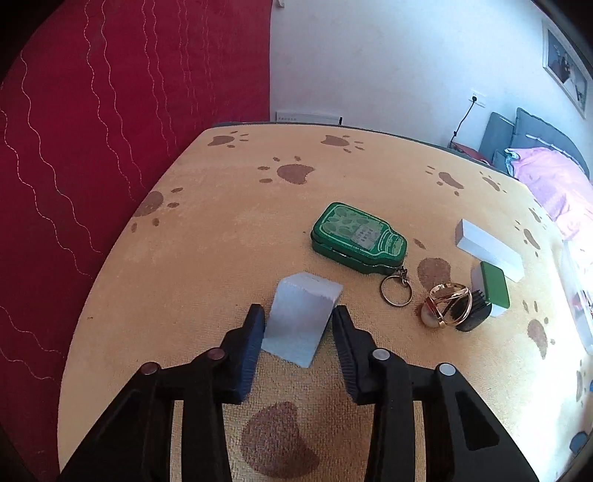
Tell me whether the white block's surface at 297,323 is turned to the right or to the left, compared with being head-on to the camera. Left
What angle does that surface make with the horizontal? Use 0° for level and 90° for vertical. 41°
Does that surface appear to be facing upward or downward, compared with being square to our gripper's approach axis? Up
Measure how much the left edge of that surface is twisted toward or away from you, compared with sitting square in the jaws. Away by 14°
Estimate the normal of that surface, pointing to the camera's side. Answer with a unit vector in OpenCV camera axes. [-0.23, -0.08, -0.97]
